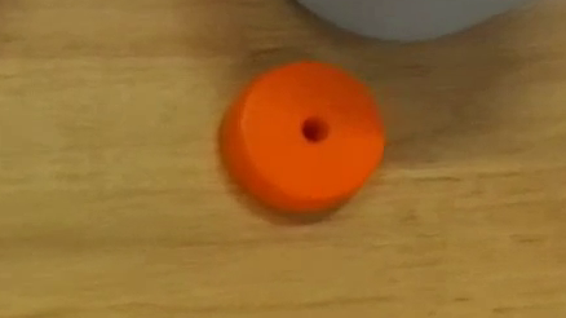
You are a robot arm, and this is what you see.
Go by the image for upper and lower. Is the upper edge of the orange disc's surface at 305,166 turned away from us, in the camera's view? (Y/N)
Y
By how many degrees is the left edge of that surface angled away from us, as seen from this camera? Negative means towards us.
-28
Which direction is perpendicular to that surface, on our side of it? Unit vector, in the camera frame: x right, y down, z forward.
[0.44, -0.31, -0.85]
